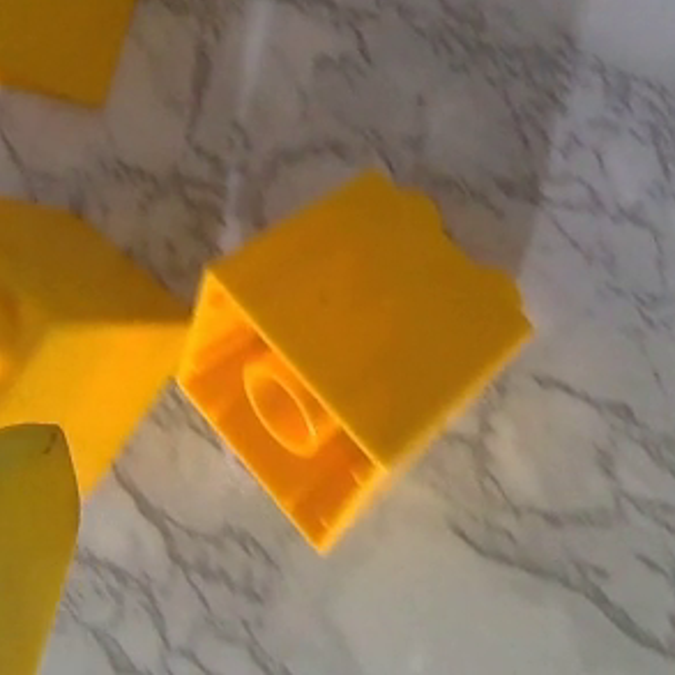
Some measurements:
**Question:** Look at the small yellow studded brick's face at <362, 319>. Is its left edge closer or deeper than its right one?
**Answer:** Closer.

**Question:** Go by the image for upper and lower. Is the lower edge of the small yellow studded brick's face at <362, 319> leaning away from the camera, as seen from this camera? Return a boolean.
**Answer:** False

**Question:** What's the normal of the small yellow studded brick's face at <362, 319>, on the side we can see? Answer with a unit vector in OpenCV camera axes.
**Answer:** x=0.22, y=-0.47, z=-0.85

